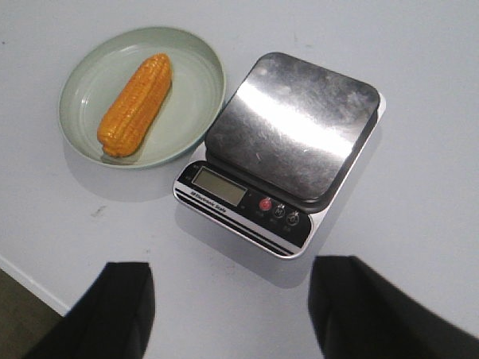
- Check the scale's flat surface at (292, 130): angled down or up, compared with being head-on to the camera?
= Up.
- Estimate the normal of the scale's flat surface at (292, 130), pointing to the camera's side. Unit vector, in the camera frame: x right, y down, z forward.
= x=-0.10, y=-0.44, z=-0.89
